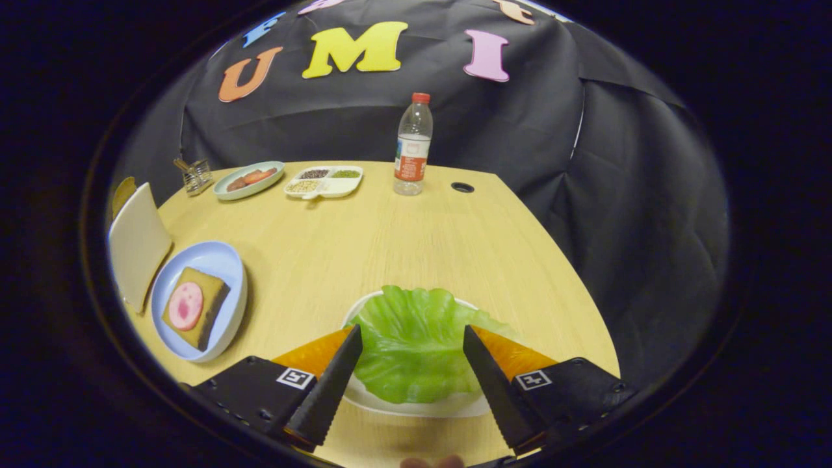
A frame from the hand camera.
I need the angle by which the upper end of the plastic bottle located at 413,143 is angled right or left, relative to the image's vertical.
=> 9° right
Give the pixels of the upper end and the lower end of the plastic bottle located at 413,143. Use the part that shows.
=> 421,93 and 406,194
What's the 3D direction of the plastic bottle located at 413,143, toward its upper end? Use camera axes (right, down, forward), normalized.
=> (0.11, -0.82, -0.56)
